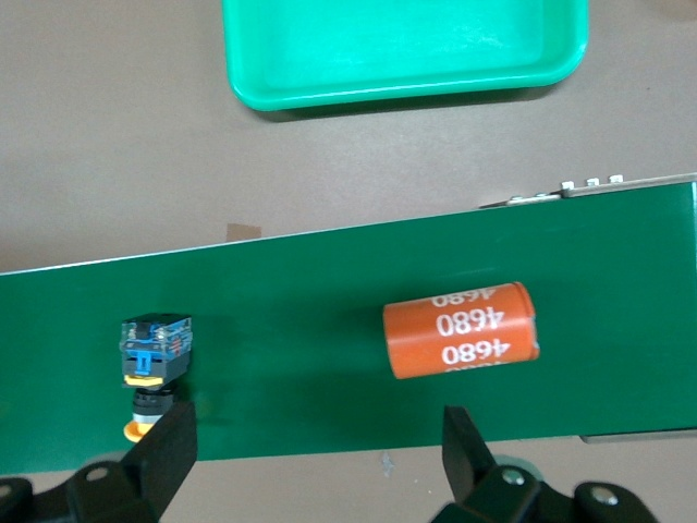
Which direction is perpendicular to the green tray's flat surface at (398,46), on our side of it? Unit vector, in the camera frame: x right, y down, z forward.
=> x=-0.12, y=0.07, z=-0.99
